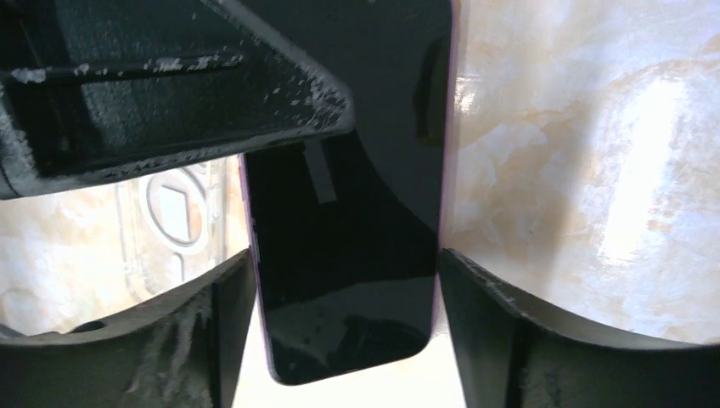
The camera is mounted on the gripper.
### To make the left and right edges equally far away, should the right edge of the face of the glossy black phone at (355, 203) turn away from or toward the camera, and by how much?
Turn it toward the camera by 11°

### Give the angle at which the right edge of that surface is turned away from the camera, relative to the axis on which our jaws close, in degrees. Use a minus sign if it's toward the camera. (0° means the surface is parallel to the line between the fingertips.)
11

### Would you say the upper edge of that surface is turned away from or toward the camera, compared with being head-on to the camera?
Toward the camera

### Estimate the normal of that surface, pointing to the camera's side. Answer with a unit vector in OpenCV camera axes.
(0.20, 0.30, -0.93)

